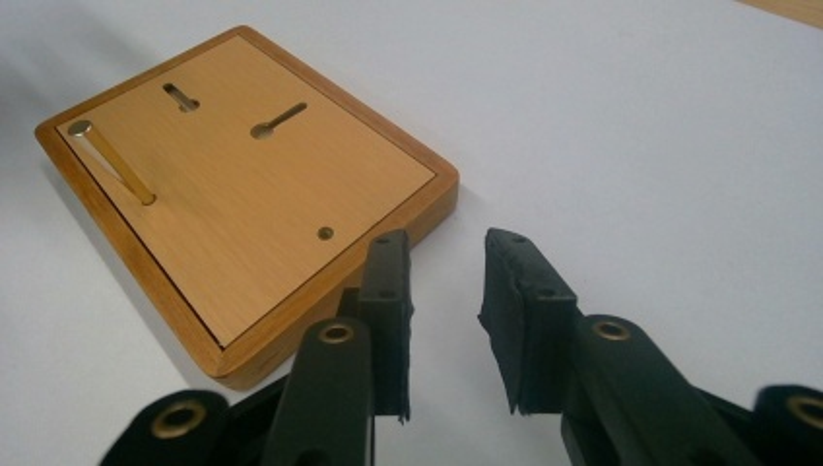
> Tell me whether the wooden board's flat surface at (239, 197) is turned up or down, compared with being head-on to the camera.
Up
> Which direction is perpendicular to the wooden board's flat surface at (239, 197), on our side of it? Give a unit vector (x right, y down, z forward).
[-0.03, -0.54, -0.84]
